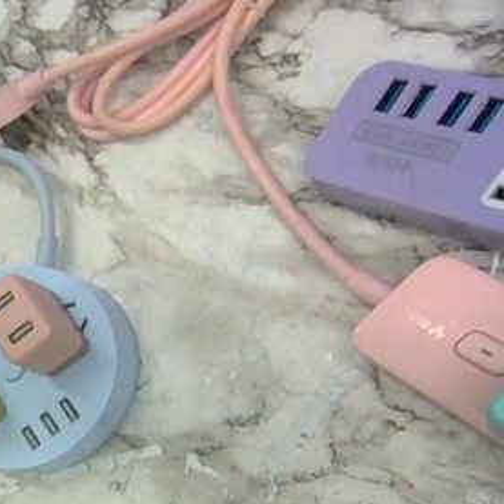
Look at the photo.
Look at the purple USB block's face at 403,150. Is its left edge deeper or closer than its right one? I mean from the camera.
deeper

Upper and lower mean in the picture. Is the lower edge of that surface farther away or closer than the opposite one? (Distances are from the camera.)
closer

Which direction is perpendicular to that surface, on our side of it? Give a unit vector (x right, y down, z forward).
x=-0.24, y=-0.24, z=-0.94

